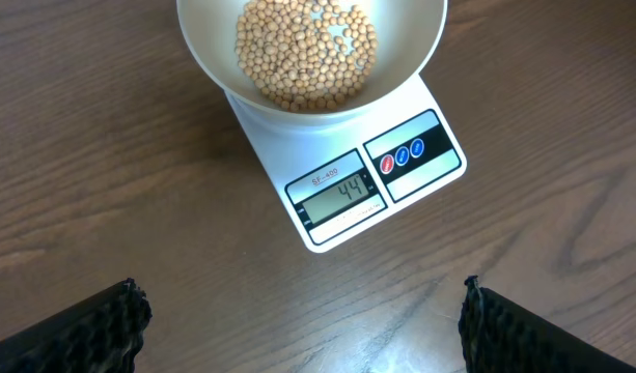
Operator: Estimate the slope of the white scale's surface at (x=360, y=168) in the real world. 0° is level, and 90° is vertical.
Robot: 6 degrees.
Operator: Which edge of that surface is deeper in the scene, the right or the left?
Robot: Right.
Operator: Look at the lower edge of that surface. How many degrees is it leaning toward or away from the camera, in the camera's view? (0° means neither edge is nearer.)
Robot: 7 degrees toward.
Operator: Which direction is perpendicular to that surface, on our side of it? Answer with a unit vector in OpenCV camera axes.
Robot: (0.08, -0.07, -0.99)
